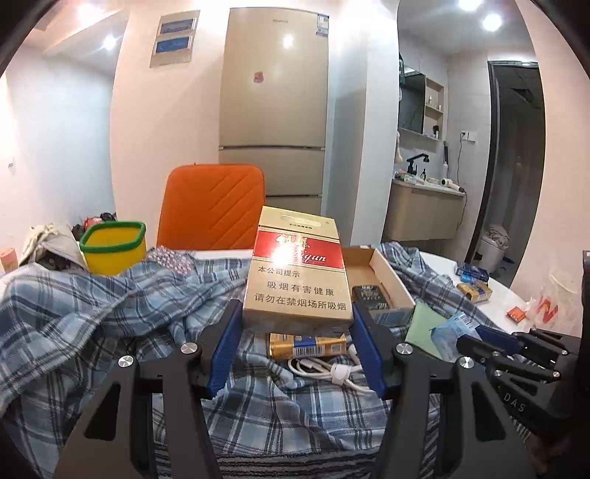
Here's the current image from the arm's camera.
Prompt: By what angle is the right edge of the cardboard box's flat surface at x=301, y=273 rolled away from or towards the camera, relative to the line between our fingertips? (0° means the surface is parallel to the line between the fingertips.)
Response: away by 8°

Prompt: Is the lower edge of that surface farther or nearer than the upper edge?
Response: nearer

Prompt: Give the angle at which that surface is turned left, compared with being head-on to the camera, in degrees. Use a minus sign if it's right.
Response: -13

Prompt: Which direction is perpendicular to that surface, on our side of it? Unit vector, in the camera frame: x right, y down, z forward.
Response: (0.16, -0.71, -0.69)

